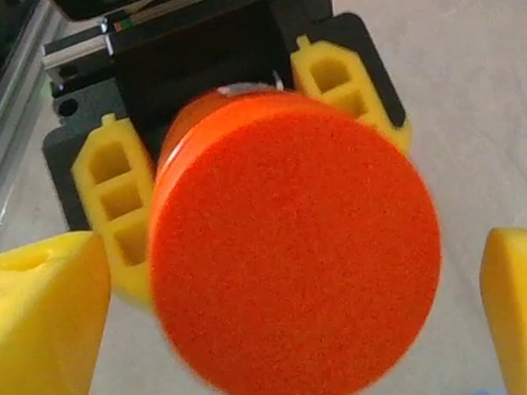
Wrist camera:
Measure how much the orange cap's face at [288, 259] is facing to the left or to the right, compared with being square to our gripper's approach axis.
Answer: 9° right.
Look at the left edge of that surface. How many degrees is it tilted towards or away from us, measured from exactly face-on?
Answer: 9° towards.
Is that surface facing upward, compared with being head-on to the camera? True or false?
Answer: False.
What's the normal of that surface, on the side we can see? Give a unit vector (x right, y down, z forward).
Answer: x=0.10, y=0.23, z=-0.97
